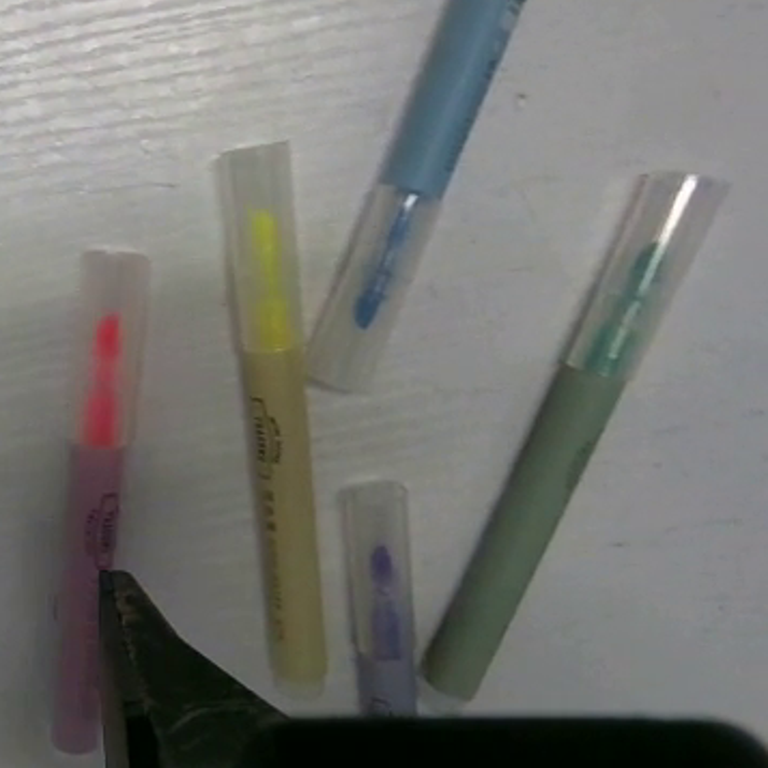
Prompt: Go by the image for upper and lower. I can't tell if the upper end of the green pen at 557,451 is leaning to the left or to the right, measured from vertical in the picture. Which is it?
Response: To the right

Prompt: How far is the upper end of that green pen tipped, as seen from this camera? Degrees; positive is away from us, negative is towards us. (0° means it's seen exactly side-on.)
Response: -6

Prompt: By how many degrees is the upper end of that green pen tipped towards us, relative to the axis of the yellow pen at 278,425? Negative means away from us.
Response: -13

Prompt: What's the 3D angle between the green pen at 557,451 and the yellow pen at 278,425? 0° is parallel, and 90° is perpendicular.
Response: 25°

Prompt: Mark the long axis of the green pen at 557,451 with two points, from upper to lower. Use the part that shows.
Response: 688,172 and 443,693

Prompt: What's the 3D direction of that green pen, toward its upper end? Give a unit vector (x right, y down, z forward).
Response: [0.33, -0.94, -0.08]

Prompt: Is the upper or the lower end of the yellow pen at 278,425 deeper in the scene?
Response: The lower end

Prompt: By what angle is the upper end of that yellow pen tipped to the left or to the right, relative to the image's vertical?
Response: 5° to the left

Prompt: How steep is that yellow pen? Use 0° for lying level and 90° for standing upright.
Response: 0°

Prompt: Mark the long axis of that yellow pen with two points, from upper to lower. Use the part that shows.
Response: 254,147 and 300,694

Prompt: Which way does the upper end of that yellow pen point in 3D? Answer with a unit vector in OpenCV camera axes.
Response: [-0.06, -0.97, -0.24]

